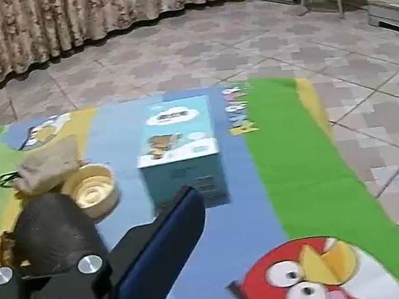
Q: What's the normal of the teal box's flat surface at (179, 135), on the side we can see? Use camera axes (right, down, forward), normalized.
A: (-0.20, -0.80, -0.56)
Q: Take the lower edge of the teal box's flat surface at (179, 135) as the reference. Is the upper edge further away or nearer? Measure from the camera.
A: Further away.
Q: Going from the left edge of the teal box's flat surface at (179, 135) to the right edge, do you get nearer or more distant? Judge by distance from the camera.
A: Nearer.
